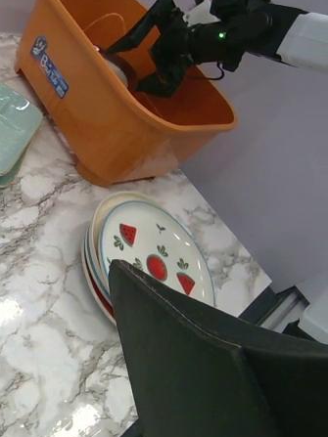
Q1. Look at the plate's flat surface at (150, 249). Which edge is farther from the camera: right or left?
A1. right

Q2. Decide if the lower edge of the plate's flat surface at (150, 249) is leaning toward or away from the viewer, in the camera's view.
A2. toward

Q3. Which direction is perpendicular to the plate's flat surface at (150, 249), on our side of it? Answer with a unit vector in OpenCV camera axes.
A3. x=0.71, y=-0.41, z=-0.56

